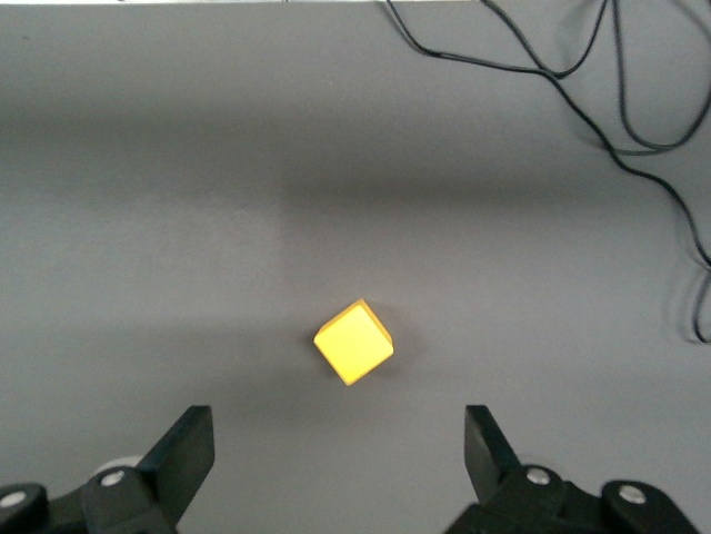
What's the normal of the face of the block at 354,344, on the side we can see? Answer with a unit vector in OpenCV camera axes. x=0.01, y=0.01, z=-1.00
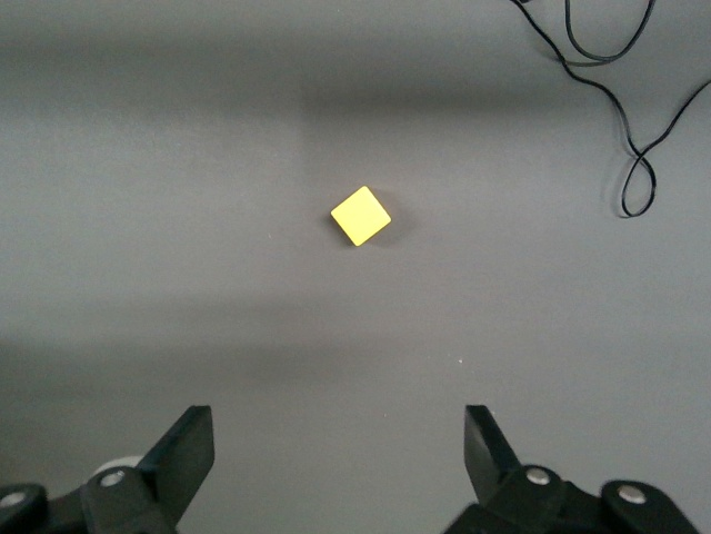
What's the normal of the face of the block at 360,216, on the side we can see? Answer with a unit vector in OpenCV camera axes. x=0.01, y=0.13, z=-0.99
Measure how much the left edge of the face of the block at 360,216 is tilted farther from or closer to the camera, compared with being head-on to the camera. 1 degree closer to the camera.
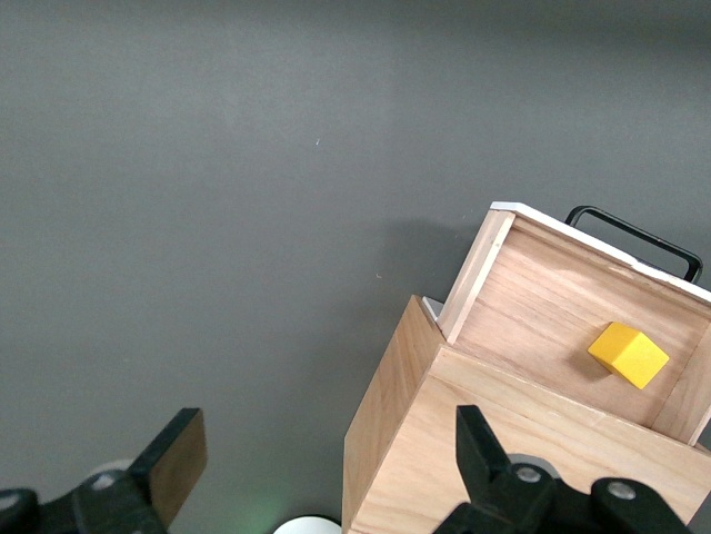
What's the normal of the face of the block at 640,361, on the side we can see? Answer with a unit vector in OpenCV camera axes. x=-0.11, y=0.09, z=-0.99
